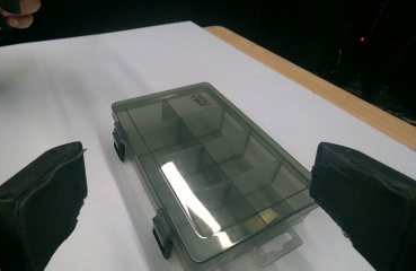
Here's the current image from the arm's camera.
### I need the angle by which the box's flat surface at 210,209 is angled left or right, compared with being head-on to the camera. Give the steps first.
Normal (right, down, forward): (0.16, -0.76, -0.63)
Result: right by 12°

